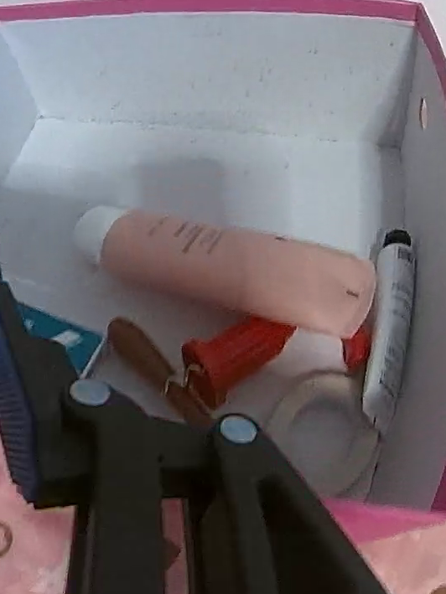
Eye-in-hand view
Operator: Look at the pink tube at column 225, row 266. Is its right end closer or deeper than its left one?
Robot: closer
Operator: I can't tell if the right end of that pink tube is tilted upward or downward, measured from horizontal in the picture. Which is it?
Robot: down
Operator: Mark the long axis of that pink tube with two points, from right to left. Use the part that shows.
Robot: column 372, row 301 and column 75, row 229
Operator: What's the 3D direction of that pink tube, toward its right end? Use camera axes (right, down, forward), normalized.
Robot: [0.95, 0.27, -0.15]
